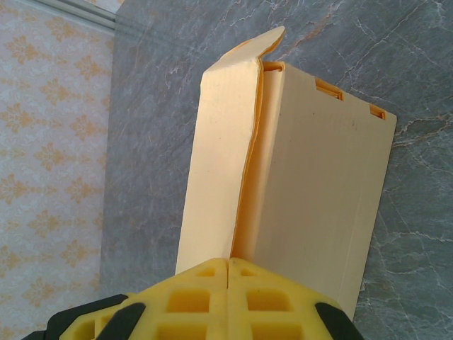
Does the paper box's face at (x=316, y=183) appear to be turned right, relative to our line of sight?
Yes.
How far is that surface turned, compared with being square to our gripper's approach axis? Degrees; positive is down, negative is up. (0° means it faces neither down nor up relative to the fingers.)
-13
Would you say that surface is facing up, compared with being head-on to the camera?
No.
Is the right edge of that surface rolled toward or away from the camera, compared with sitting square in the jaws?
Away.
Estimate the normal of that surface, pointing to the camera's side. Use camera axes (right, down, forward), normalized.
x=0.60, y=0.18, z=-0.78
